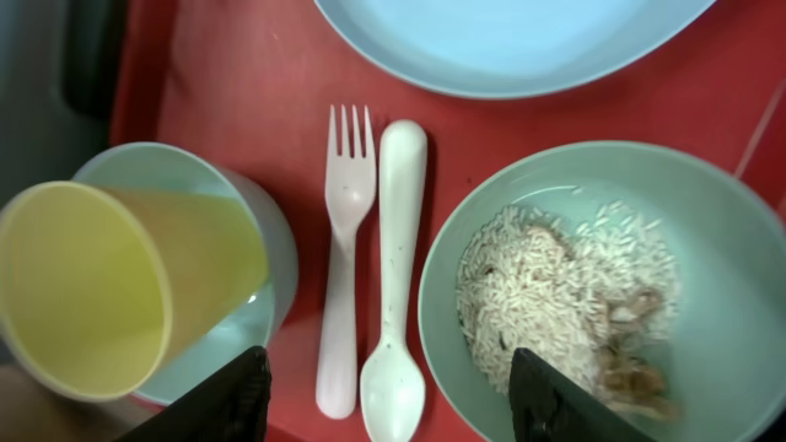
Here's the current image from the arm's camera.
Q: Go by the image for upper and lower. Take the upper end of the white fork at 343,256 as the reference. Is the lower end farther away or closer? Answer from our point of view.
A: farther away
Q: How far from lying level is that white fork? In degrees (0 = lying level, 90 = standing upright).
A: 2°
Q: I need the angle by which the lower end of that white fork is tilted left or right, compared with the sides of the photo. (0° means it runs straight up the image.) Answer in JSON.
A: {"direction": "left", "degrees": 4}
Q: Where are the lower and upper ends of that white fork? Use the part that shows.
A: 333,417 and 354,106
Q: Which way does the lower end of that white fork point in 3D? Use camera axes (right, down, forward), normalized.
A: [-0.08, 0.99, 0.12]
